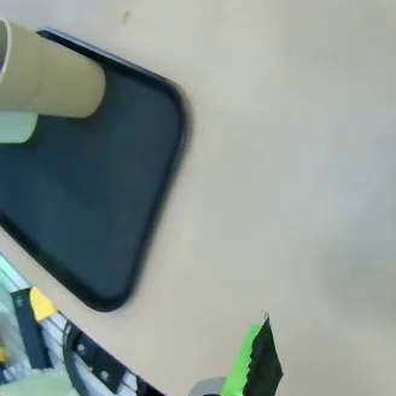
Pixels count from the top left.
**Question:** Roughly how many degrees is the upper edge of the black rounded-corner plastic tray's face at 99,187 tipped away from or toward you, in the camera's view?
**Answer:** Away by 1 degree.

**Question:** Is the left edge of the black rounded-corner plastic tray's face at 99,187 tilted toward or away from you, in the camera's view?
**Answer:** Away.

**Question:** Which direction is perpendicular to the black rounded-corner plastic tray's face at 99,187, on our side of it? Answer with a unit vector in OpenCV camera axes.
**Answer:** x=-0.51, y=0.01, z=-0.86

